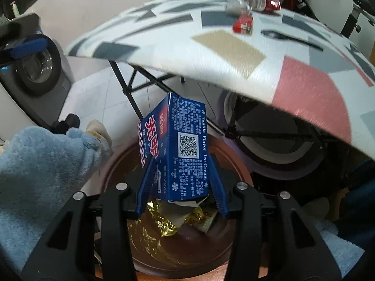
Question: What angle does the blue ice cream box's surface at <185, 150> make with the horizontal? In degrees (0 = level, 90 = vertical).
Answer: 43°

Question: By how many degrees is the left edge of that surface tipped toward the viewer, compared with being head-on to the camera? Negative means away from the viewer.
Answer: 33

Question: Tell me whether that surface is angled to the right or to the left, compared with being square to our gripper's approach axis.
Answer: to the right

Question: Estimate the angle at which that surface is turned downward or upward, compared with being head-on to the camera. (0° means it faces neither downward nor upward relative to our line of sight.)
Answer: upward by 8°

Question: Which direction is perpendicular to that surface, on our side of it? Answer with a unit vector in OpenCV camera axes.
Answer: x=0.55, y=-0.18, z=-0.81

